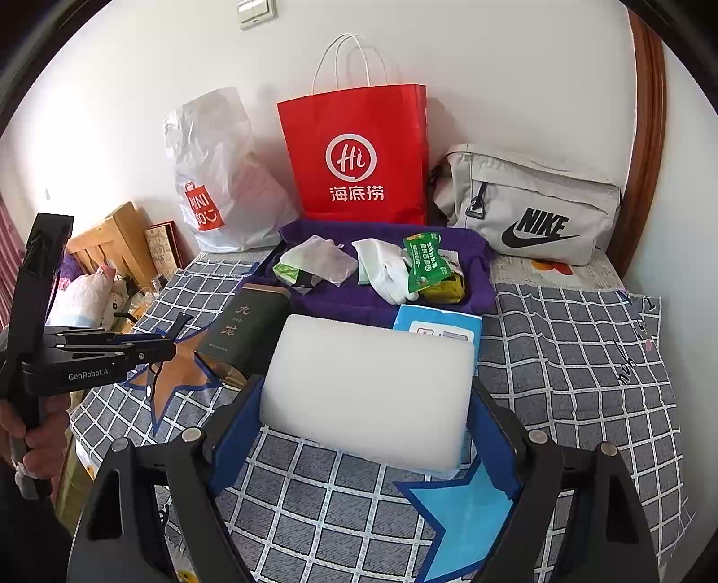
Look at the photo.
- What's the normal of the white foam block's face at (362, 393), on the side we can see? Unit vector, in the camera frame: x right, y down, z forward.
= x=-0.14, y=-0.50, z=-0.86
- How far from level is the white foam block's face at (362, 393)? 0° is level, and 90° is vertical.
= 18 degrees
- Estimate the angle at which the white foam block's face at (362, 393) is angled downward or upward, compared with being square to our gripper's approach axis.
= upward by 42 degrees
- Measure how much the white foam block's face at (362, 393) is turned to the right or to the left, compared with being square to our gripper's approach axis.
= to the left by 10 degrees
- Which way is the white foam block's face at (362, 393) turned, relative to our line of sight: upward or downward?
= upward
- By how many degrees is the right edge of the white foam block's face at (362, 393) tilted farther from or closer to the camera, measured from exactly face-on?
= closer to the camera by 8 degrees
